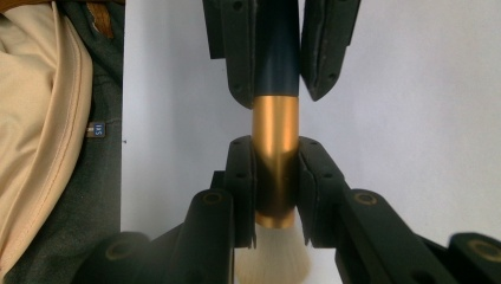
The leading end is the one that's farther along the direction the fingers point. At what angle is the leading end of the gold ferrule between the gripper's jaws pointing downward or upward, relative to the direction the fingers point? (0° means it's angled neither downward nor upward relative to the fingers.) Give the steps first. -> Ends: upper (276, 96); lower (275, 227)
Axis, lower to upper (right, down, forward): x=0.01, y=-1.00, z=-0.01
Fingers: x=-0.01, y=-0.31, z=0.95
Result: Up by 72 degrees
